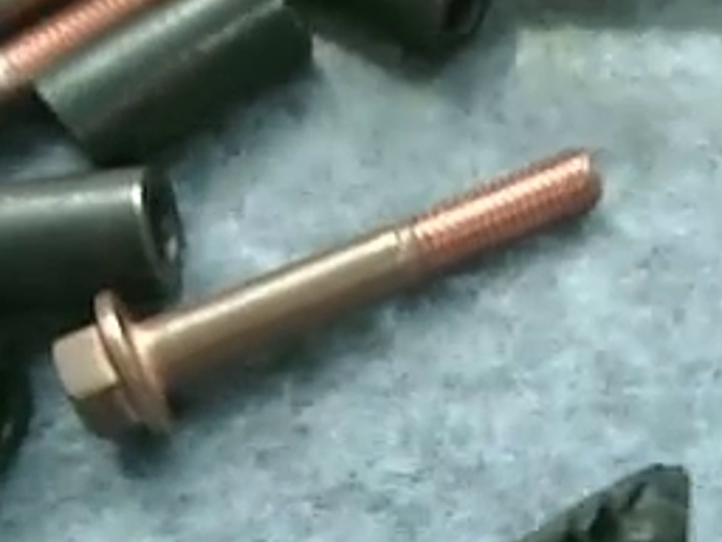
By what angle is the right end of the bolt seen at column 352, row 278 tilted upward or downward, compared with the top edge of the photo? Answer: Up by 23°
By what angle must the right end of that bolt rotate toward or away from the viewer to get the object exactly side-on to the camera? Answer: Turn it toward the viewer by 2°
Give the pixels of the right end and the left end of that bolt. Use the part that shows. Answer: column 599, row 172 and column 70, row 399
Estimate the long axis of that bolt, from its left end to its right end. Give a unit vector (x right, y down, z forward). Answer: [0.91, -0.41, 0.05]
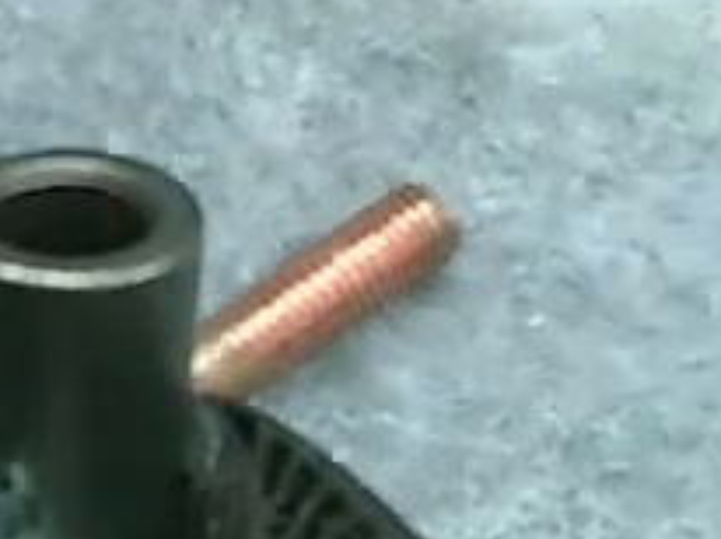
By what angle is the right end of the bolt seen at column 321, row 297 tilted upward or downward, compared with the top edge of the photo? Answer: Up by 37°
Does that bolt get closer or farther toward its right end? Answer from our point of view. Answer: Farther
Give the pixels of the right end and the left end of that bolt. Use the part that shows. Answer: column 444, row 205 and column 198, row 388
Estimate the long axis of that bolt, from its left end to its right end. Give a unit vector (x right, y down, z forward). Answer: [0.77, -0.58, 0.26]
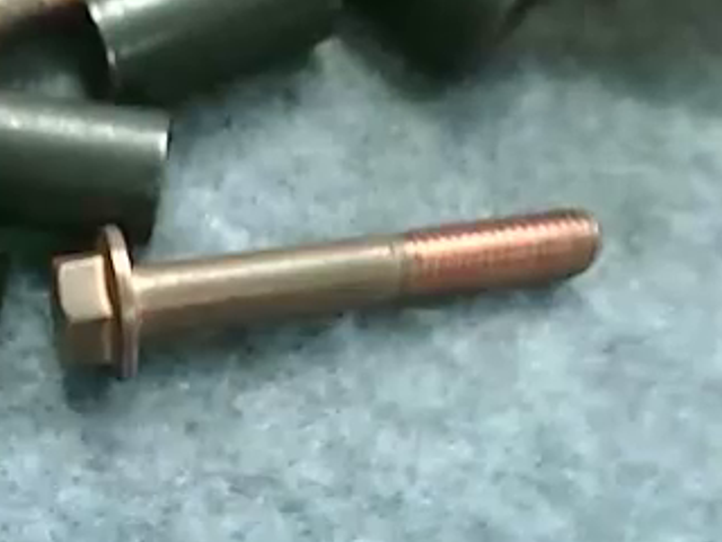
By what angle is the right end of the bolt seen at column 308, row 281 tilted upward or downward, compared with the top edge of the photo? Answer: Up by 8°
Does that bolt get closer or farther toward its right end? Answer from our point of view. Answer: Farther
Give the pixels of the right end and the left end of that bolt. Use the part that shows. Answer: column 599, row 241 and column 55, row 316
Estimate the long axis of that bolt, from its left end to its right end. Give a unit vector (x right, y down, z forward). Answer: [0.91, -0.09, 0.41]
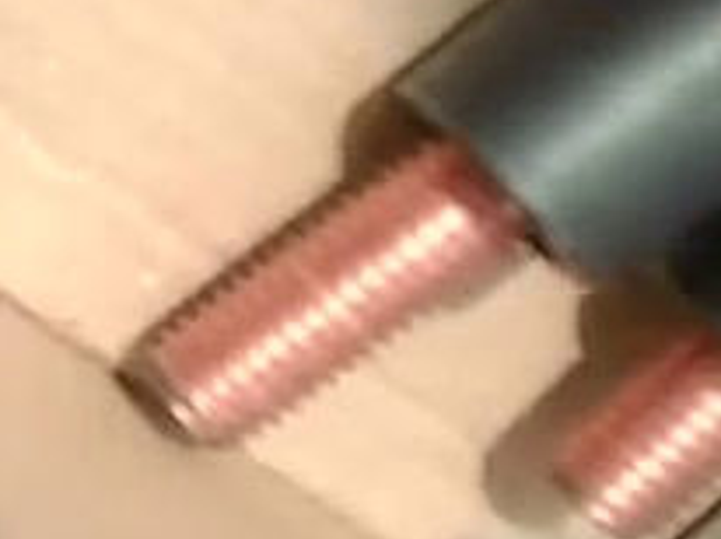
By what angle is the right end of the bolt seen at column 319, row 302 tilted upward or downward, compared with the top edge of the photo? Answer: Up by 34°
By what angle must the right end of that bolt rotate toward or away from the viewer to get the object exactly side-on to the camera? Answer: Turn it away from the viewer by 2°
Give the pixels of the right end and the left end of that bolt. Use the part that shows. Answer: column 497, row 184 and column 152, row 413
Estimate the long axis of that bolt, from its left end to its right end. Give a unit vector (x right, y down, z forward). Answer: [0.81, -0.59, -0.01]
